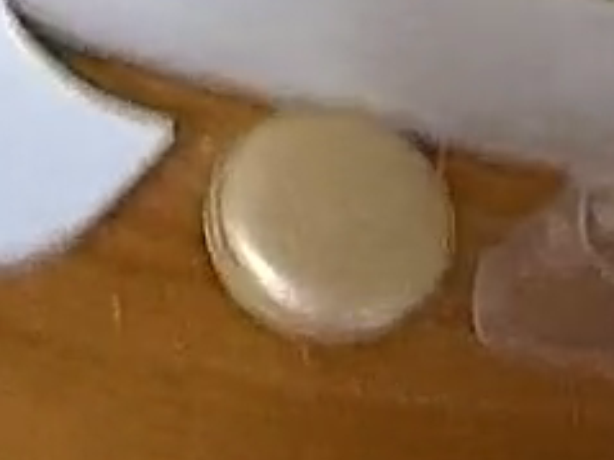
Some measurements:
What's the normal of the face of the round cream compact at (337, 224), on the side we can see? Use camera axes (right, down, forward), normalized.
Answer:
(0.28, -0.31, -0.91)
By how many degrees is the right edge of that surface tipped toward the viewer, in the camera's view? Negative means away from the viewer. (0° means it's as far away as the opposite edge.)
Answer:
-18
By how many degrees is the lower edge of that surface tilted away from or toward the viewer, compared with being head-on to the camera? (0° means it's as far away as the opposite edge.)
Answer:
toward the viewer by 19°
